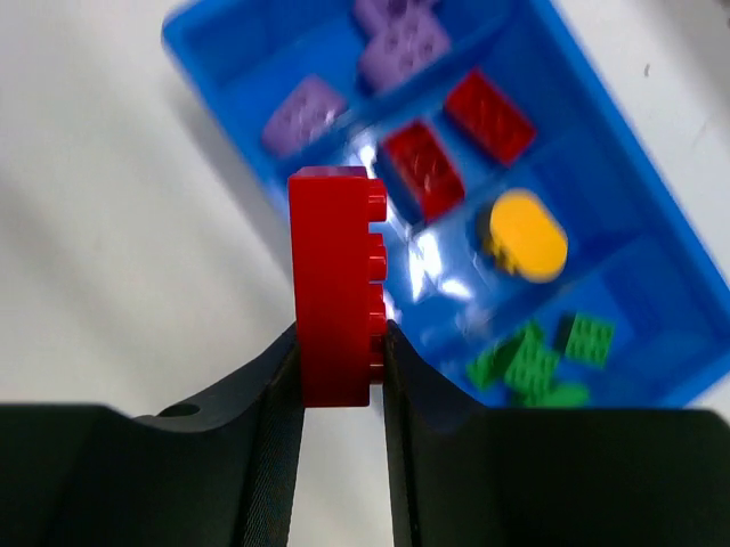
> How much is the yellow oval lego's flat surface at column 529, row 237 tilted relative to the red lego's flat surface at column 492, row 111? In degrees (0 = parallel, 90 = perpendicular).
3 degrees
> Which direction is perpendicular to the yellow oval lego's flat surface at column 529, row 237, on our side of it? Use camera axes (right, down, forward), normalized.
[0.05, 0.00, -1.00]
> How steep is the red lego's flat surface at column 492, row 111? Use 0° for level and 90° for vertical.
3 degrees
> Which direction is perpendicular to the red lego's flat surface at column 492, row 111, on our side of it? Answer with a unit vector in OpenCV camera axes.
[0.03, 0.05, -1.00]
